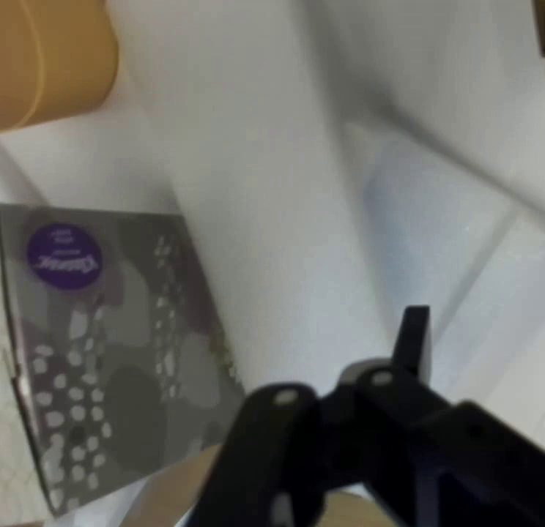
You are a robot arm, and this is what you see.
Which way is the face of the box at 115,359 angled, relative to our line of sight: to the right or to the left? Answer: right
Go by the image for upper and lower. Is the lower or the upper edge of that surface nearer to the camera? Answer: lower
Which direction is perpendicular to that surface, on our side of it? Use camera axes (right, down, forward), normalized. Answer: [0.71, -0.25, -0.65]
